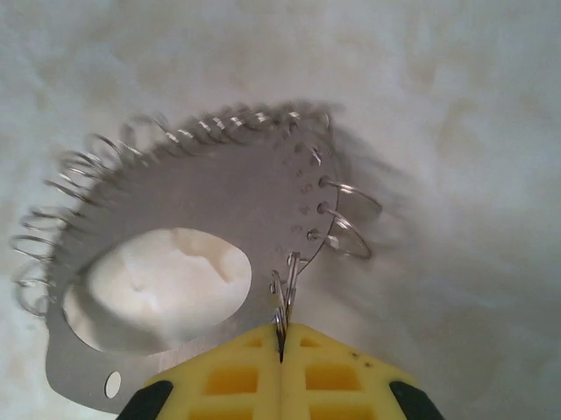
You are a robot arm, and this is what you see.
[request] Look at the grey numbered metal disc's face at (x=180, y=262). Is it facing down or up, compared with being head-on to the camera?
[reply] Up
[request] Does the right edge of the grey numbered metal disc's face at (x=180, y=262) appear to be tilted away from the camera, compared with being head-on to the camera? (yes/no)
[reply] No
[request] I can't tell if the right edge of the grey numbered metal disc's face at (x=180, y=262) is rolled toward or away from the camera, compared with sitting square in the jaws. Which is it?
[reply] Toward
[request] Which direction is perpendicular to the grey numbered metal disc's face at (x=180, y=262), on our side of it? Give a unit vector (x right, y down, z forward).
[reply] x=-0.43, y=-0.25, z=-0.87
